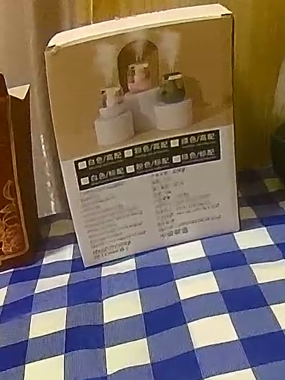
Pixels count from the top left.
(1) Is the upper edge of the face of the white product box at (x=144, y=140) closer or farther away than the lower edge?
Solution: Closer
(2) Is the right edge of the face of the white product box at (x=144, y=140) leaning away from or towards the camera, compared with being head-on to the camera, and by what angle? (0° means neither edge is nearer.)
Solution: Away by 2°
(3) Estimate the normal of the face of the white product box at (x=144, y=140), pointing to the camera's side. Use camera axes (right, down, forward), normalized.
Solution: [0.05, 0.32, -0.95]
